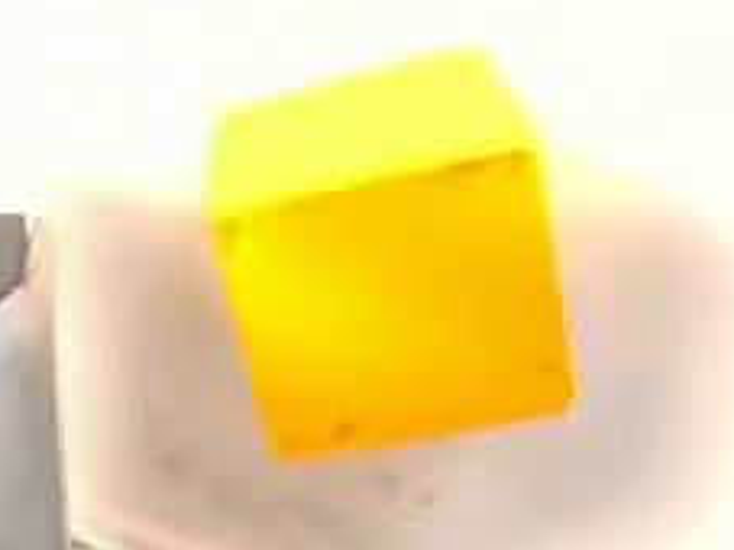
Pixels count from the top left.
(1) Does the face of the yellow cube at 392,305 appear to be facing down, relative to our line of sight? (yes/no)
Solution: yes
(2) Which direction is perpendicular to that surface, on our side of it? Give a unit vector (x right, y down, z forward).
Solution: [0.06, 0.43, -0.90]
